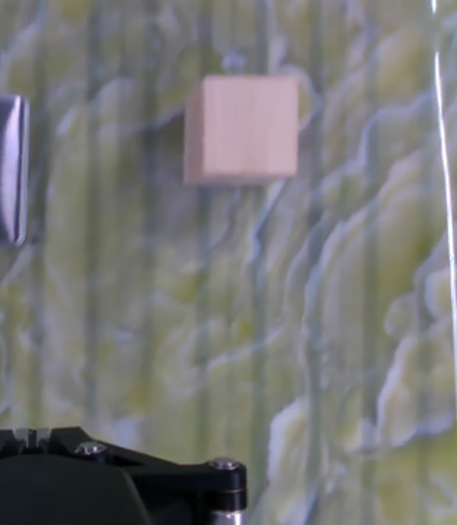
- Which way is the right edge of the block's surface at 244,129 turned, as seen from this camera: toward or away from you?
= away
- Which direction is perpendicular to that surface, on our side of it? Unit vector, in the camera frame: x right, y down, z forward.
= [0.25, 0.00, -0.97]
